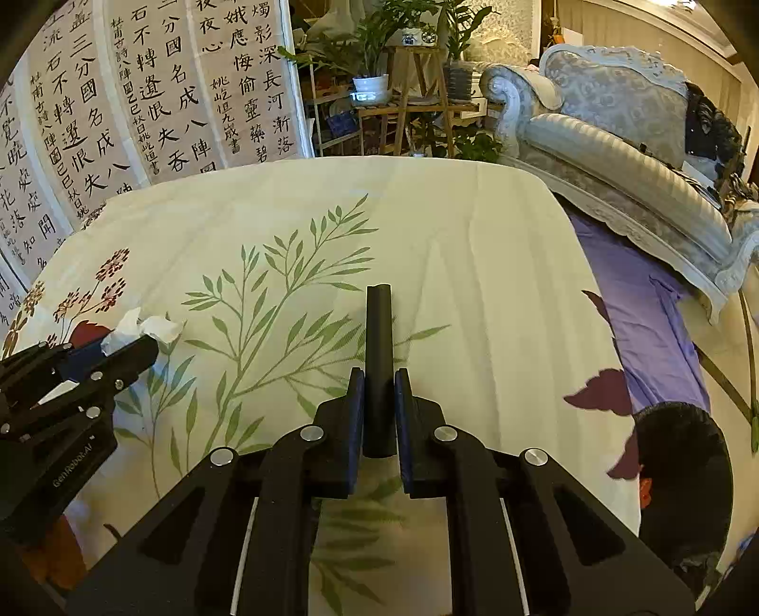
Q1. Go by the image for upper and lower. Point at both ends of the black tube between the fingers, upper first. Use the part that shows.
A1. 378,284 and 381,457

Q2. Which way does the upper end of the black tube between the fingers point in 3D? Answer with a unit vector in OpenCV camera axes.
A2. (-0.02, -0.80, 0.59)

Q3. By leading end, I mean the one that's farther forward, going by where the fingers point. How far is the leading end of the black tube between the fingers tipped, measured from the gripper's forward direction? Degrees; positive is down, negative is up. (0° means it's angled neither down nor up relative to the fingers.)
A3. -38

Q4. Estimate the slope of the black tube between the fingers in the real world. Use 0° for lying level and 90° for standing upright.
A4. 3 degrees.

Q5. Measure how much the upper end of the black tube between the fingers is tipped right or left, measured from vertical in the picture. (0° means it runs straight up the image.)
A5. Left by 1 degree.

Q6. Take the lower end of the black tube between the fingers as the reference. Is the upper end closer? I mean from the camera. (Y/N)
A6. N

